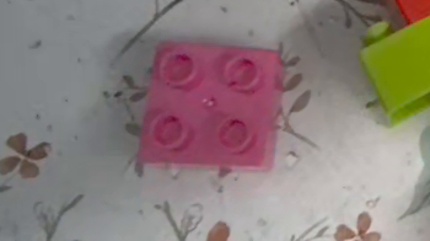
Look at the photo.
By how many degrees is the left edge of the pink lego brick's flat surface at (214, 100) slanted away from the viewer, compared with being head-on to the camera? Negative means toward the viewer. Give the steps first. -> Normal (right, down, forward): (-0.17, -0.17, -0.97)
Result: 10
